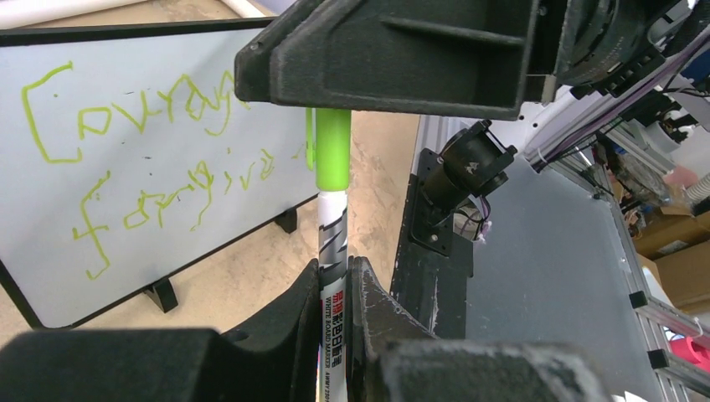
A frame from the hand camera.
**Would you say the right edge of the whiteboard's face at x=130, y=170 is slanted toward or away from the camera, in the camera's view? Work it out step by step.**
Normal (right, down, forward): (0.73, 0.56, -0.38)
Result: Away.

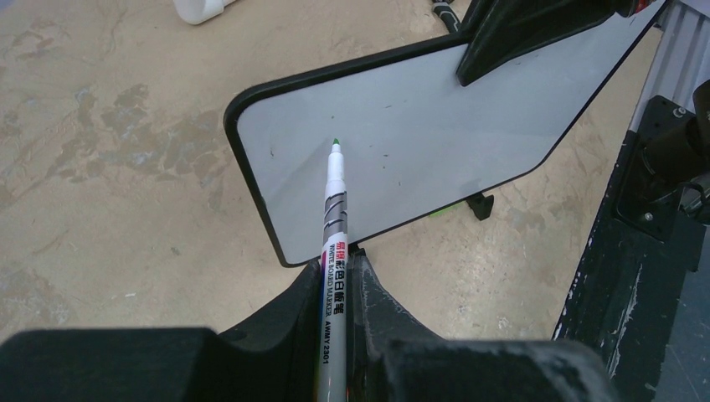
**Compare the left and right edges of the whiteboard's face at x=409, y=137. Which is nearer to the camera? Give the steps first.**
Normal (right, down, forward): (0.38, 0.78, -0.49)
Result: Left.

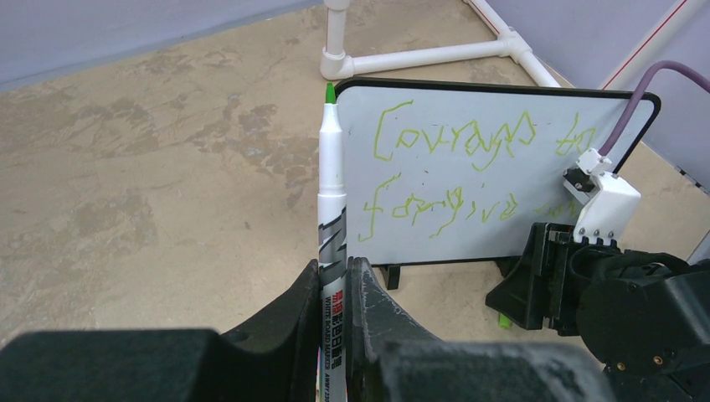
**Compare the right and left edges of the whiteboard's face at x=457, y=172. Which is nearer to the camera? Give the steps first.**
Normal (right, down, forward): (0.13, 0.67, -0.73)
Result: Left.

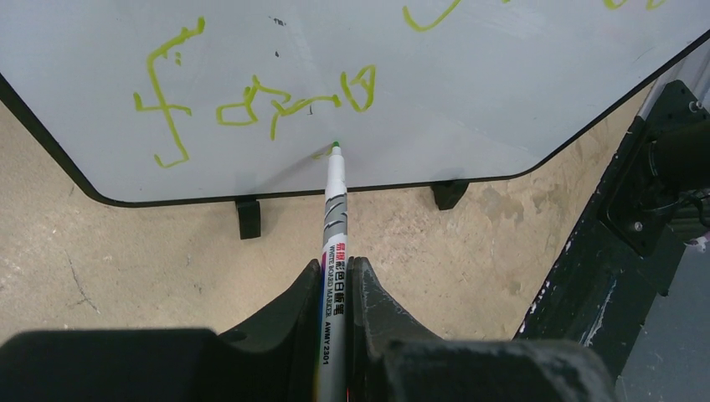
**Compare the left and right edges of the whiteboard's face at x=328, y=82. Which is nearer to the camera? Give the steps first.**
Normal (right, down, forward): (0.20, 0.90, -0.40)
Result: Left.

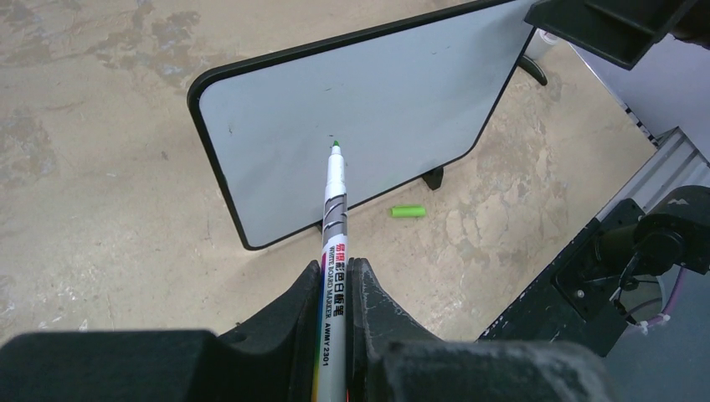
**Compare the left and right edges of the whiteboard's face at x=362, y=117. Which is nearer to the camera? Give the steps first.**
Normal (right, down, forward): (0.51, 0.74, -0.44)
Result: Left.

